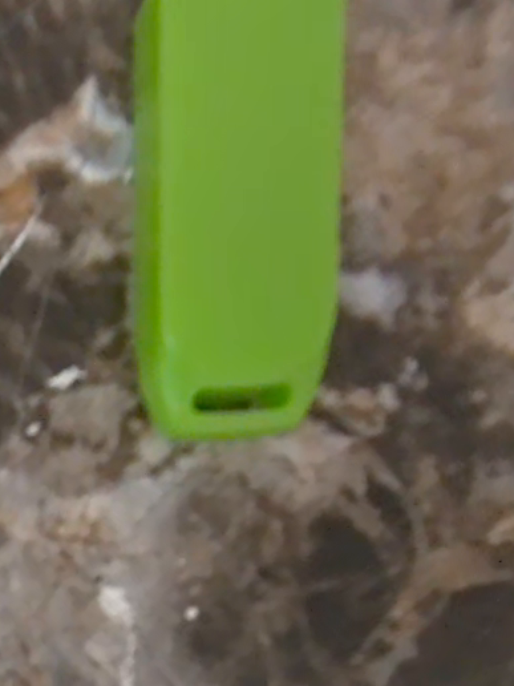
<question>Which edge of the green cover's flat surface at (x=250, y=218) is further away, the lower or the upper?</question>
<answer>The upper edge.</answer>
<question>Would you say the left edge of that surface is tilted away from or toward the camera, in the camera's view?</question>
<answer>Toward the camera.</answer>
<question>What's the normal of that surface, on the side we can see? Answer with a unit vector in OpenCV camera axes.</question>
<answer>[0.40, -0.25, -0.88]</answer>
